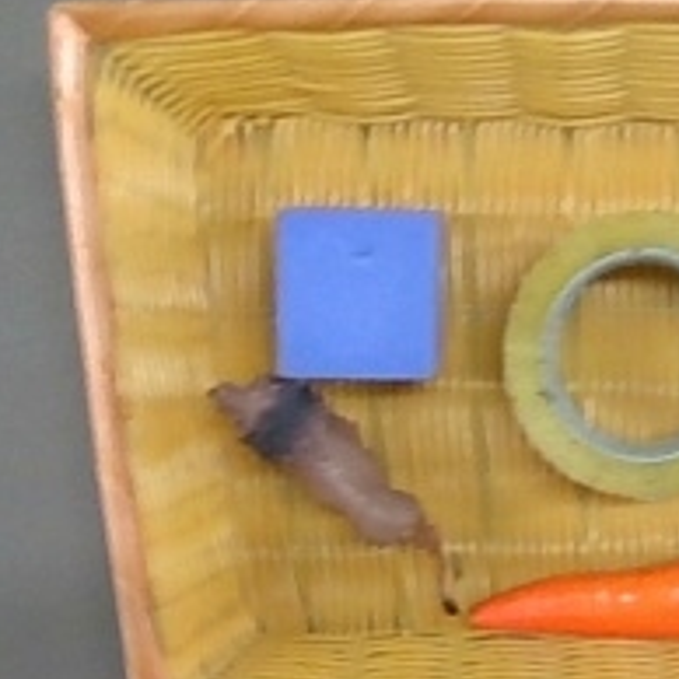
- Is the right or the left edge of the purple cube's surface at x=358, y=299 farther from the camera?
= The left edge
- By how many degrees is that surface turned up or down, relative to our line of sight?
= Down by 1 degree
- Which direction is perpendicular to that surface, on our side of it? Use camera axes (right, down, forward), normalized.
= x=-0.21, y=0.05, z=-0.98
